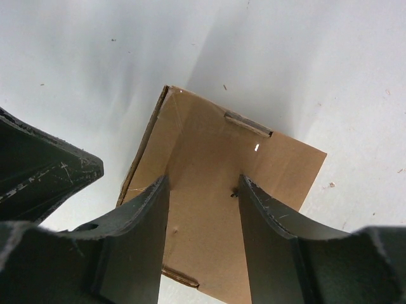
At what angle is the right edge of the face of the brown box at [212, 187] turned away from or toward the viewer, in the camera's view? toward by 1 deg
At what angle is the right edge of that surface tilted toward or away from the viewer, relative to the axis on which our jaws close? toward by 2 deg
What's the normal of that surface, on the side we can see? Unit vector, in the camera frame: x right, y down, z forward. x=-0.06, y=0.07, z=-1.00
